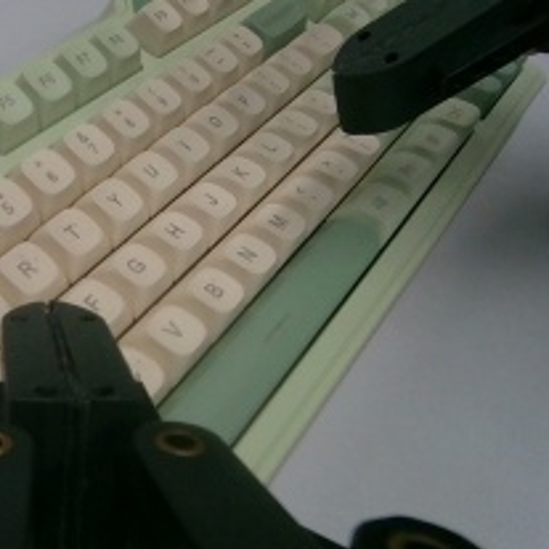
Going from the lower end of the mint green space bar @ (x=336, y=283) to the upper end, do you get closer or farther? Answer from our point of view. farther
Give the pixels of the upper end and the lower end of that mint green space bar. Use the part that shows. (x=531, y=72) and (x=193, y=442)
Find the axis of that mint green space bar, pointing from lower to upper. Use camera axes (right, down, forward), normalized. [0.44, -0.48, 0.76]
